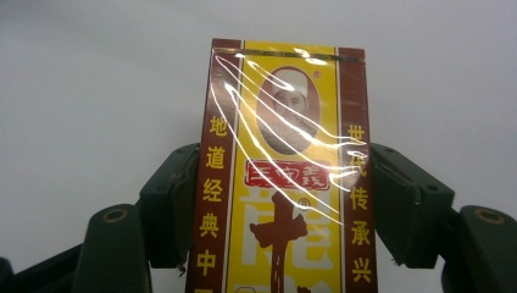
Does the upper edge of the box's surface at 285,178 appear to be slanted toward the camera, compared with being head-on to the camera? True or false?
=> False.
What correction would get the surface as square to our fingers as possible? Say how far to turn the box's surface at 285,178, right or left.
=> 0 degrees.
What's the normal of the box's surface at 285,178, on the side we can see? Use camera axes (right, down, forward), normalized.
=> [0.02, -0.28, -0.96]
